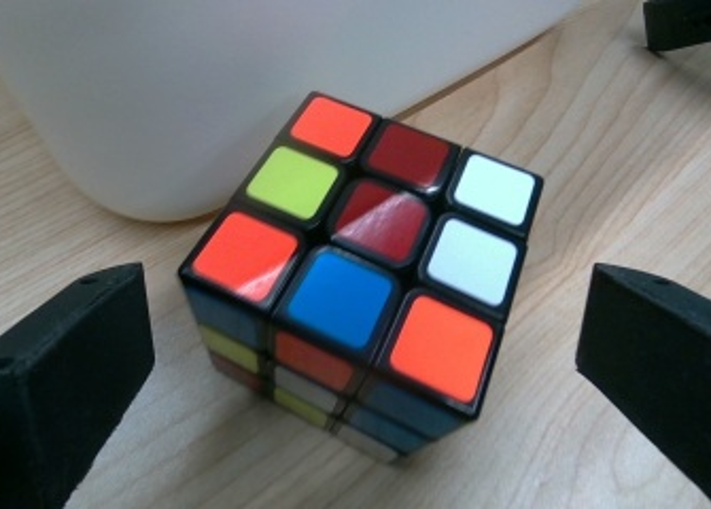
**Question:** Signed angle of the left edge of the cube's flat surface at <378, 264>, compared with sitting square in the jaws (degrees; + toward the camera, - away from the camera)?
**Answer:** 4

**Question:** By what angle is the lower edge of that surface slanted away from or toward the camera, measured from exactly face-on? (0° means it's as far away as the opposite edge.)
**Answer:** Toward the camera by 29 deg.

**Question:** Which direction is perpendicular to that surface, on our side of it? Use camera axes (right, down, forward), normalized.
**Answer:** [0.15, -0.50, -0.86]

